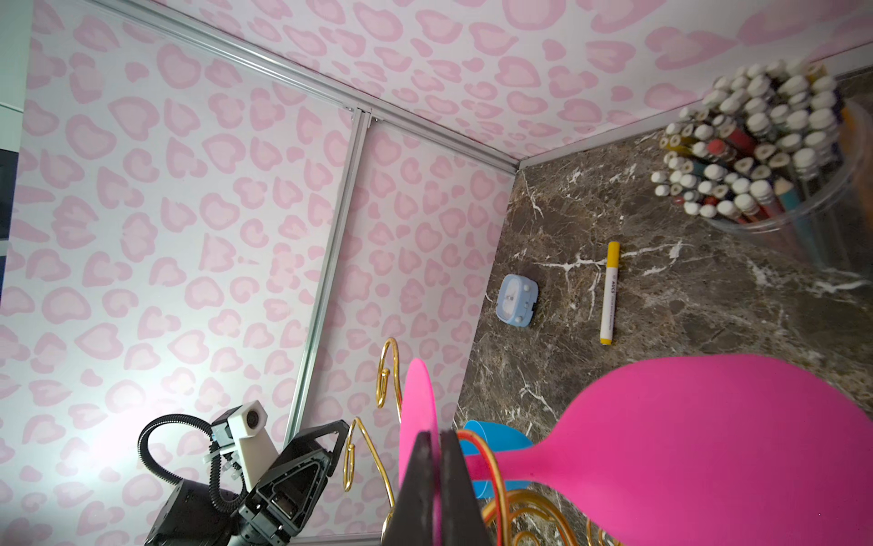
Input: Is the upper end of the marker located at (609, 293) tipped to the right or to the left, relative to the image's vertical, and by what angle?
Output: 5° right.
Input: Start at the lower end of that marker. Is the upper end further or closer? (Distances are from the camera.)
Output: Further.
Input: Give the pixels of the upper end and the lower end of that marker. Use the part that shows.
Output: (614, 241) and (605, 344)
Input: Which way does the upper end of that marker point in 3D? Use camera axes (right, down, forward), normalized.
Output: [0.17, -0.97, 0.15]
